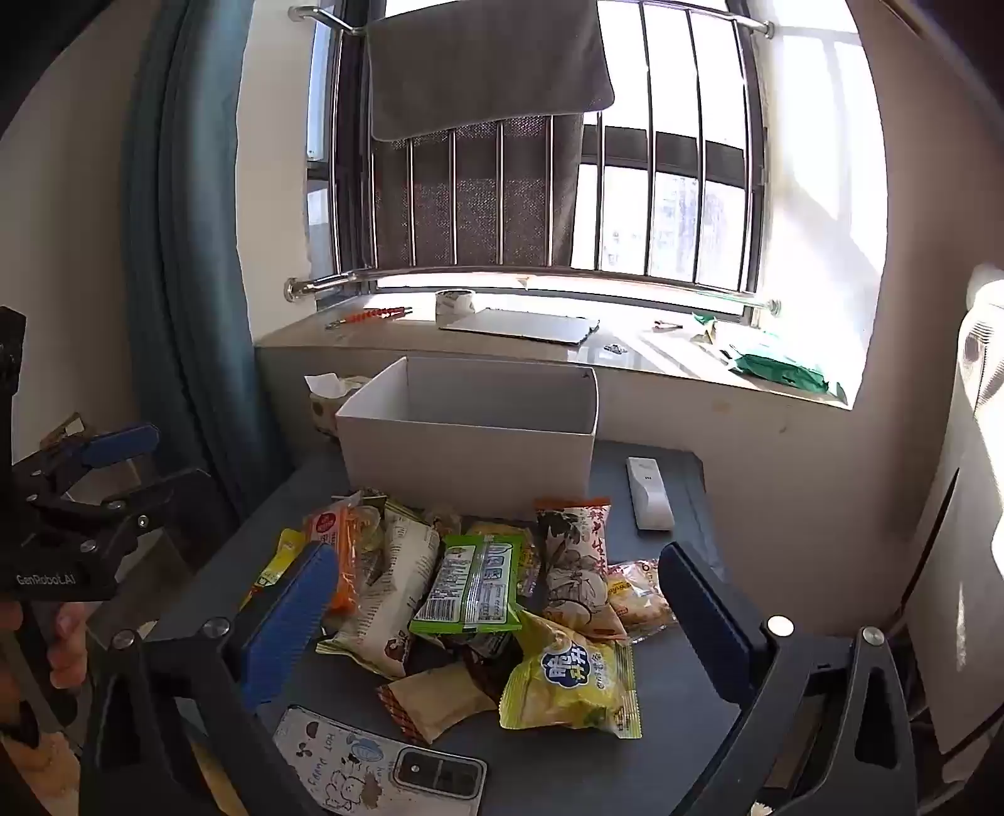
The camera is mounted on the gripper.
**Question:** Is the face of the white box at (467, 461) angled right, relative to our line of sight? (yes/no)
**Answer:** no

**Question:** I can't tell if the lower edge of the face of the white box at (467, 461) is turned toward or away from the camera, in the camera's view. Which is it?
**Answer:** away

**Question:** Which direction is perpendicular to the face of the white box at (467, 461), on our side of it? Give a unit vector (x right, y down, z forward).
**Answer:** (-0.13, 0.43, -0.89)

